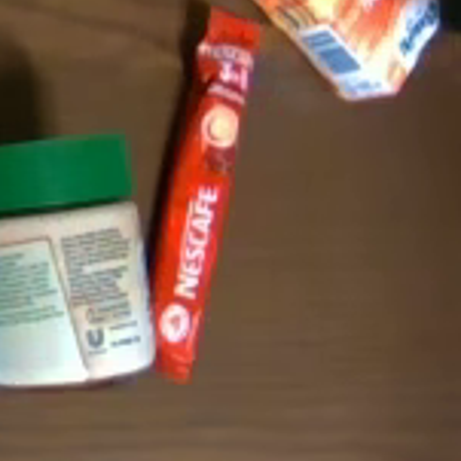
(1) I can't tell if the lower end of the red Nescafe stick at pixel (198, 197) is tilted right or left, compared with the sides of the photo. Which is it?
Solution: Left
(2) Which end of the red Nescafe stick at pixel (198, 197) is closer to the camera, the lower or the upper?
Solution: Lower
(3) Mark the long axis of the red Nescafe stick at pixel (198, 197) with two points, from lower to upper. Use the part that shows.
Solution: (162, 378) and (234, 11)
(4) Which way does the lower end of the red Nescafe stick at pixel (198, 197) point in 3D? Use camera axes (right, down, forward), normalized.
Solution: [-0.17, 0.97, -0.16]
